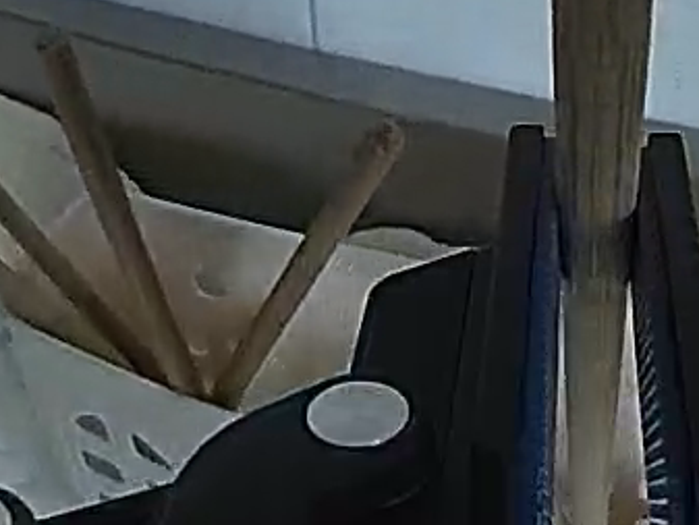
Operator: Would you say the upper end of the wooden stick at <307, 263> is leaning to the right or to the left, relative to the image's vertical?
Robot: to the right
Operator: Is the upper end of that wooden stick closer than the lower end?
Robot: yes
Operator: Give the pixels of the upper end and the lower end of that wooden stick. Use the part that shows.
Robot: <397, 124> and <217, 402>
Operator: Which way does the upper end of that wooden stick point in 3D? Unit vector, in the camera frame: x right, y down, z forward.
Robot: x=0.40, y=-0.59, z=-0.71
